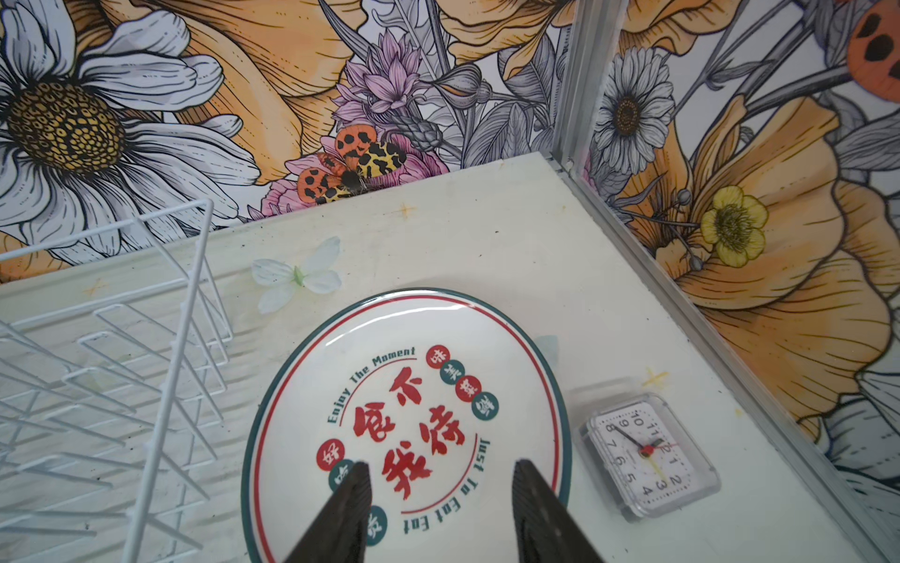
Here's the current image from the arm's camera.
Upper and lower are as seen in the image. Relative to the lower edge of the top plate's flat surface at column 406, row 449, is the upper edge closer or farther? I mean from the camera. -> Farther
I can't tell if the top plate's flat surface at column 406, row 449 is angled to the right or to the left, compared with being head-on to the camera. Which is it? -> Left
